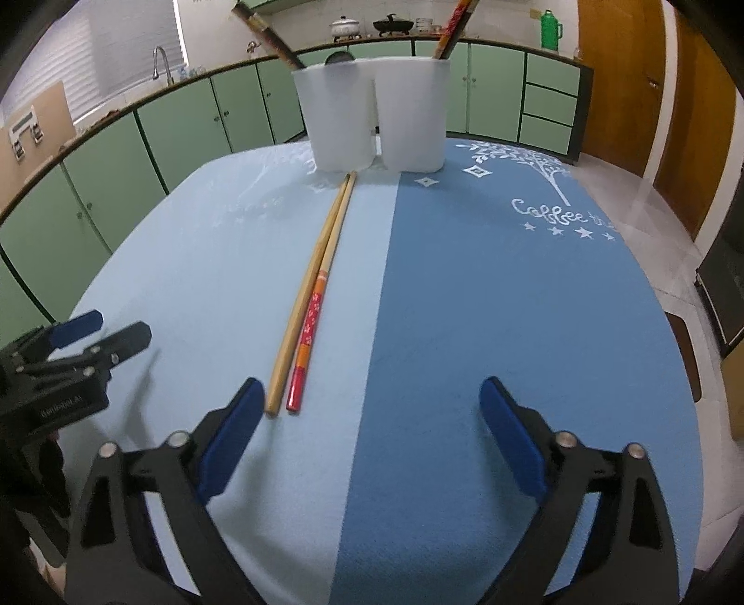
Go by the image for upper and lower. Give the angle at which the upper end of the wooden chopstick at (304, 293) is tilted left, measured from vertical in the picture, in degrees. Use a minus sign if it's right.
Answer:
-18
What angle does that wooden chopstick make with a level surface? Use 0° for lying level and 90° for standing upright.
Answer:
1°
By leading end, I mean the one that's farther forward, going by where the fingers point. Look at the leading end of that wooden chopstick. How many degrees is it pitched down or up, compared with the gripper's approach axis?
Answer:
up by 37°
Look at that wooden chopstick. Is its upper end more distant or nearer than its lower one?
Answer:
more distant
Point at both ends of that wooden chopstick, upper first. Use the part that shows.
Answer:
(348, 174) and (269, 415)
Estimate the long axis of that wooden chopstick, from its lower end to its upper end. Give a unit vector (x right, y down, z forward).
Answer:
[0.11, -0.78, 0.62]
